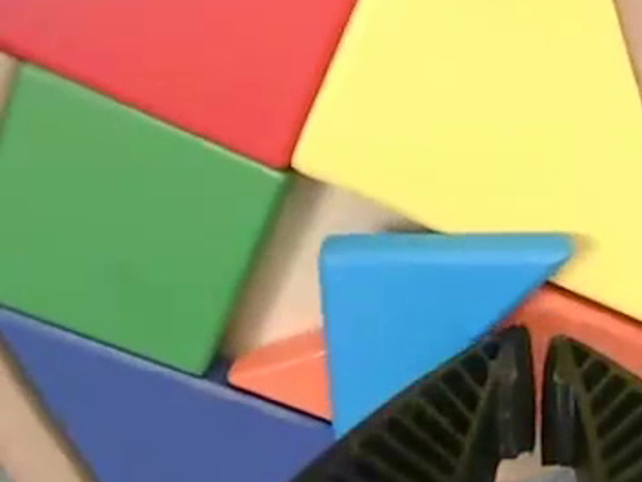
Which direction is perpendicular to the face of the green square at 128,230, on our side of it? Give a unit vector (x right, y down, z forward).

(-0.23, 0.37, -0.90)

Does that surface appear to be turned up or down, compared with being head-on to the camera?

Down

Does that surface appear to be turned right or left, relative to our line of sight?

Left

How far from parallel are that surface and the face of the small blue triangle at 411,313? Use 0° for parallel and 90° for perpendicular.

1°

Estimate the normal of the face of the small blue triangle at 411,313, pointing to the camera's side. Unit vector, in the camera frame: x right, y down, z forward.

(-0.24, 0.36, -0.90)

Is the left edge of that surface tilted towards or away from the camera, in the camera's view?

Away from the camera

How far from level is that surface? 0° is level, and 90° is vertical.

2°

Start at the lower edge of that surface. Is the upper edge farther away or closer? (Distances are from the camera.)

Closer

